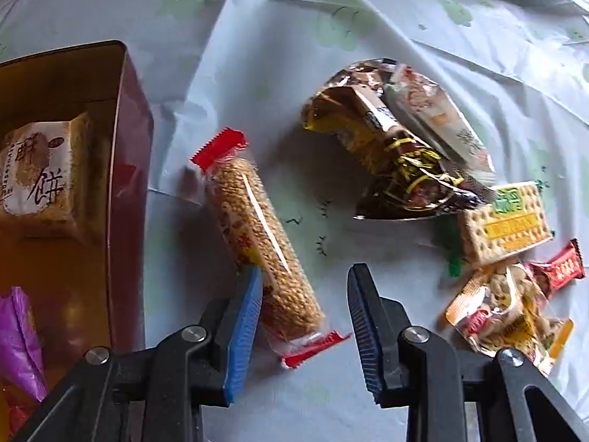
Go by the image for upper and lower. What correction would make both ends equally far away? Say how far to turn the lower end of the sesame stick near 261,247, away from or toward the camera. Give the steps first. Ends: lower 316,356; upper 211,134
Axis, upper to lower (right, down, forward): (0.44, 0.88, -0.18)
Result: turn it away from the camera by 10 degrees
